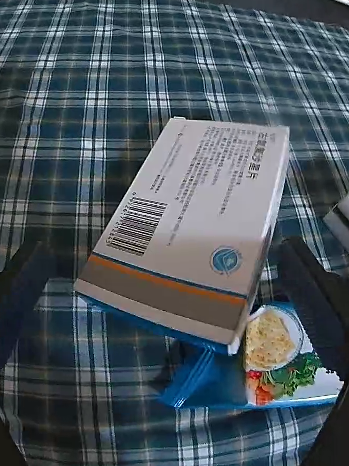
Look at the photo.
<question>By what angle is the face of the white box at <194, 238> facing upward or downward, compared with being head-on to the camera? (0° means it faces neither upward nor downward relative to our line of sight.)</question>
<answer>upward by 32°</answer>
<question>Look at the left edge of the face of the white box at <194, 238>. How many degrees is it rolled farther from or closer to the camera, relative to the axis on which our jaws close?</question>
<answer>farther from the camera by 13°</answer>
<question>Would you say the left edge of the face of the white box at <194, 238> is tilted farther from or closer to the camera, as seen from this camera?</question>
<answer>farther from the camera</answer>
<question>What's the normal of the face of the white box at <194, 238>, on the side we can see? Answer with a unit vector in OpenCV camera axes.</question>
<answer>[-0.20, -0.54, -0.82]</answer>
